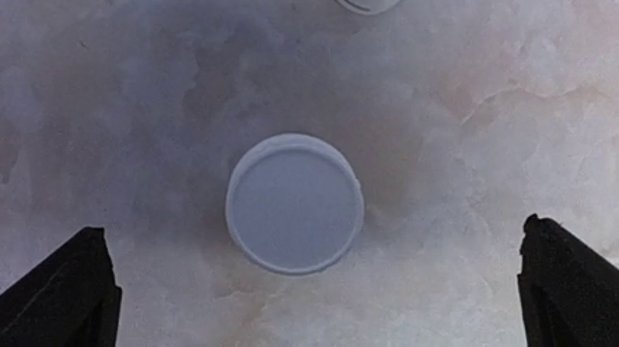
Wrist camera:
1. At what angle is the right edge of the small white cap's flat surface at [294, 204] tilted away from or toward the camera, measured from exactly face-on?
0°
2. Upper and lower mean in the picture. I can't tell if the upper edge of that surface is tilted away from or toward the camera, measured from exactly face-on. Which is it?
toward the camera
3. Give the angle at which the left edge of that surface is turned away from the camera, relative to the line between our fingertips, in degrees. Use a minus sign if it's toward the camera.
-2
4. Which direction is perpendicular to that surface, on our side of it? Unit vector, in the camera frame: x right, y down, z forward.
[0.02, 0.17, -0.98]
